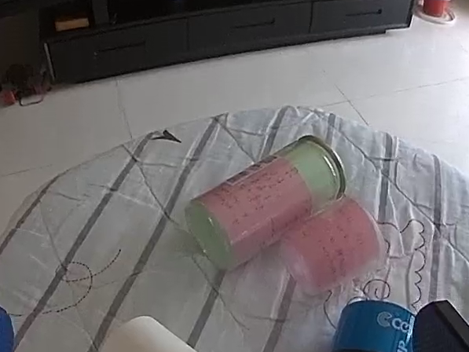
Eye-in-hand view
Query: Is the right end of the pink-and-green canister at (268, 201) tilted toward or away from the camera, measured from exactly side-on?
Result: Away from the camera.
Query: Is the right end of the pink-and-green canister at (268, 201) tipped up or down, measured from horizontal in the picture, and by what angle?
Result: Up by 33 deg.
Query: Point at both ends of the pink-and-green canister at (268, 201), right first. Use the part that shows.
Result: (336, 155) and (198, 246)
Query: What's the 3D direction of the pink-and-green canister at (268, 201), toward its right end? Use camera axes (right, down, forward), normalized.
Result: [0.78, -0.47, 0.41]
